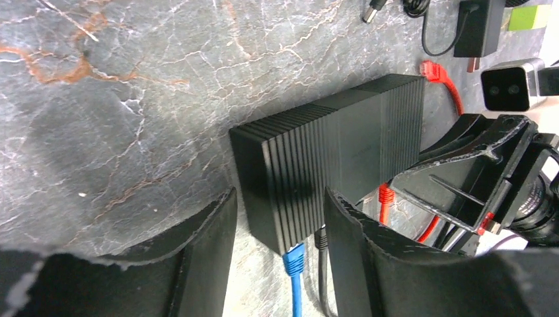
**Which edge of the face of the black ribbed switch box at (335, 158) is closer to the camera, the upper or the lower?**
upper

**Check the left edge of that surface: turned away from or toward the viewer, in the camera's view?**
toward

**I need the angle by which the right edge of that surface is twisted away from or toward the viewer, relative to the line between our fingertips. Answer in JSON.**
{"direction": "away", "degrees": 37}

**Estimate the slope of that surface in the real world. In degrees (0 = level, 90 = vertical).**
2 degrees

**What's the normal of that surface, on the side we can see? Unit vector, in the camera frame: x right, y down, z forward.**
(0.60, 0.23, -0.77)

